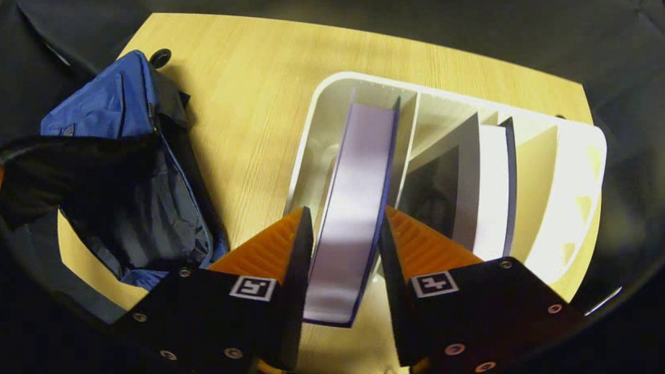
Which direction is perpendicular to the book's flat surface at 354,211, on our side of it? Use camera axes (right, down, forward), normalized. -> [0.05, -0.12, -0.99]
